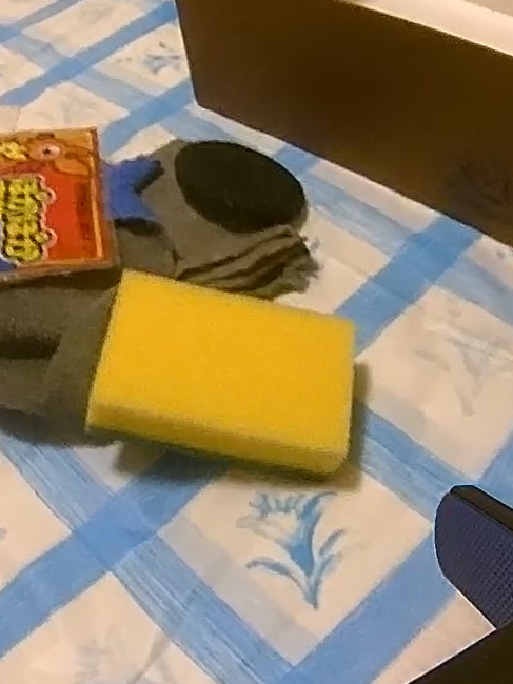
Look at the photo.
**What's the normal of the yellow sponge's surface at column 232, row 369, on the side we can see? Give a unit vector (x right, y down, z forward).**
[0.18, -0.47, -0.86]

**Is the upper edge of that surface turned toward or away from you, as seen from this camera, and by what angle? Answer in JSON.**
{"direction": "away", "degrees": 27}

